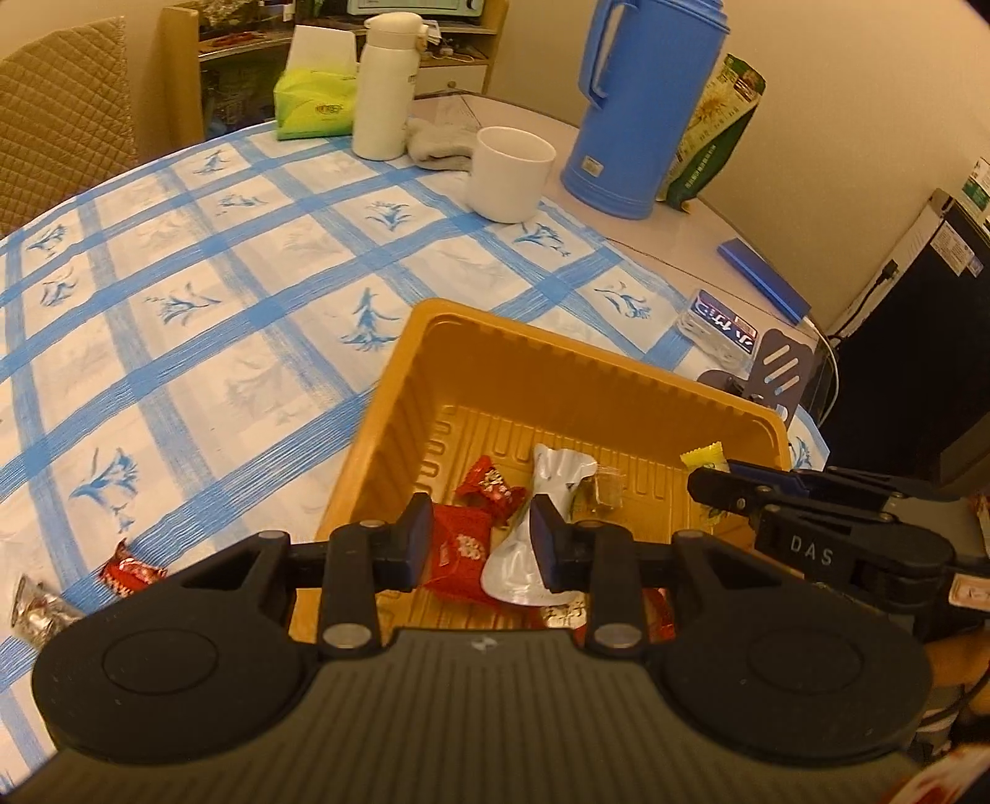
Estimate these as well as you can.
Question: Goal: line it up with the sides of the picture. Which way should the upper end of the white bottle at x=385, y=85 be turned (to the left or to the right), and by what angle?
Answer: turn it 8° left

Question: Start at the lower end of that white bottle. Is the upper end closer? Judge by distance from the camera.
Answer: yes

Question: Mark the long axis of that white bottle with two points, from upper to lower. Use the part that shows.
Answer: x=397, y=11 and x=376, y=160

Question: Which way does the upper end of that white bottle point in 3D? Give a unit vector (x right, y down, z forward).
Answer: x=0.23, y=-0.58, z=-0.78

